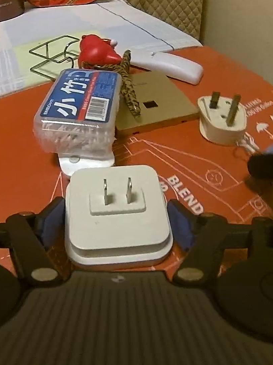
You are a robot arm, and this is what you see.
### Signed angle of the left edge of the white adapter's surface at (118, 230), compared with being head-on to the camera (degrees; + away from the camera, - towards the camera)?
-1

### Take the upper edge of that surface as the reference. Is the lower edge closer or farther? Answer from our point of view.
closer

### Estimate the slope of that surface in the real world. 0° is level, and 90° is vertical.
0°

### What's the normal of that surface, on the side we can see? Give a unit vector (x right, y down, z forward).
(0.07, -0.57, -0.82)

